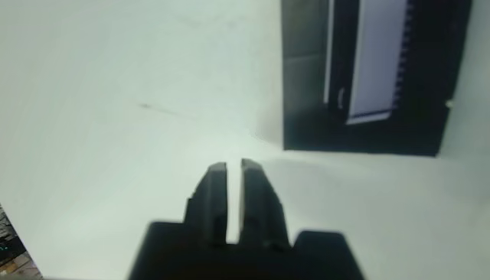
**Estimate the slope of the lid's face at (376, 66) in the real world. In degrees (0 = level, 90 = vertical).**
1°

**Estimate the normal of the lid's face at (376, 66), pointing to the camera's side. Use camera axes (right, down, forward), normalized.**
x=-0.41, y=0.29, z=-0.86

